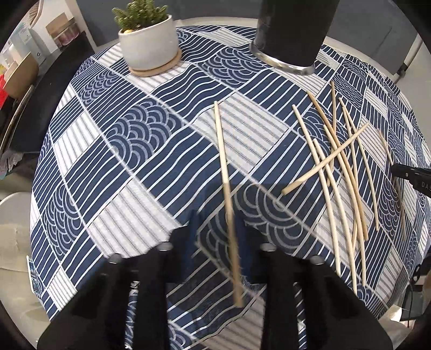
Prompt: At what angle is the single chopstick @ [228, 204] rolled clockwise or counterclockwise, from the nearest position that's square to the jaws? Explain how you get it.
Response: Ends: upper [215, 101]; lower [238, 306]
Axis, lower to upper (right, down, forward): (-0.10, -0.94, 0.33)
Fingers: (-0.02, -0.26, 0.97)
Result: counterclockwise by 7°

